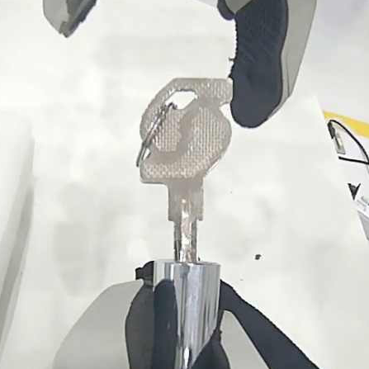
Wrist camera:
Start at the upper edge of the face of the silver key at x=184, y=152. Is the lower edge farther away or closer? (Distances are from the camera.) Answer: closer
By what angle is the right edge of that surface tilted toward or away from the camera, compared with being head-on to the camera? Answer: toward by 5°
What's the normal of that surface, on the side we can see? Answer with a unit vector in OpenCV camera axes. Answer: [-0.09, -0.13, -0.99]
